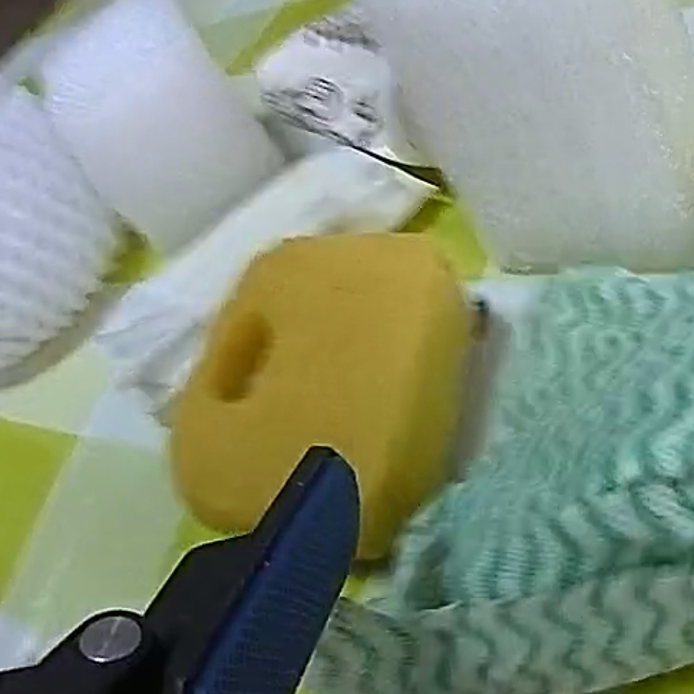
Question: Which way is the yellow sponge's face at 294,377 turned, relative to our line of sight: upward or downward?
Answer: Up

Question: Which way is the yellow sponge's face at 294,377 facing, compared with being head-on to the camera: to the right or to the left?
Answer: Left

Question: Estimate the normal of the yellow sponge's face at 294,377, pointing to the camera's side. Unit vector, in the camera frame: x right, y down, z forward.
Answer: (-0.45, -0.56, -0.69)

